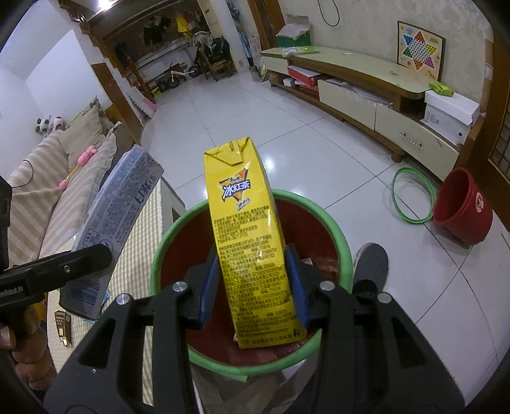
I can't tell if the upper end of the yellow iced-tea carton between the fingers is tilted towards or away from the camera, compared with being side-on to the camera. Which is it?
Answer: Away from the camera
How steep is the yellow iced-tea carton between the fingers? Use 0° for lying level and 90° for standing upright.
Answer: 21 degrees
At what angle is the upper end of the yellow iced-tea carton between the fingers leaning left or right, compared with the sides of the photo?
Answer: 12 degrees left
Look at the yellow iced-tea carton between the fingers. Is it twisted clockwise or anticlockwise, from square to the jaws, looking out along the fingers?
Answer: Anticlockwise
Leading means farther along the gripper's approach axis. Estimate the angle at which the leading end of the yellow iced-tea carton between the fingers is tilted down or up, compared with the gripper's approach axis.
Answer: 55 degrees up
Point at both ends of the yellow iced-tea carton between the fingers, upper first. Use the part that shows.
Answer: <228, 141> and <271, 347>
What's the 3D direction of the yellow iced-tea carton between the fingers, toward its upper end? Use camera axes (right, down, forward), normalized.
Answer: [-0.21, -0.93, 0.31]
